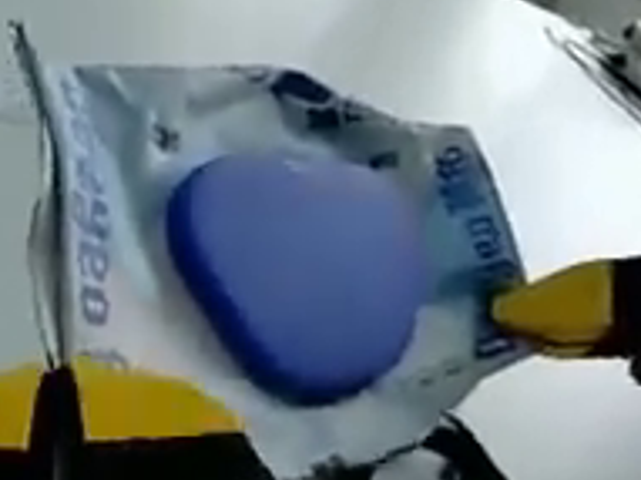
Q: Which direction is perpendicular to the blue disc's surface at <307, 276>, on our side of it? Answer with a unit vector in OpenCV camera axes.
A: x=0.61, y=-0.42, z=-0.67
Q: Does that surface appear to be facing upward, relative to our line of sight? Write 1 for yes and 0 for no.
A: 1
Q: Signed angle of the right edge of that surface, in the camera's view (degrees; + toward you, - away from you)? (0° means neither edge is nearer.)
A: -41
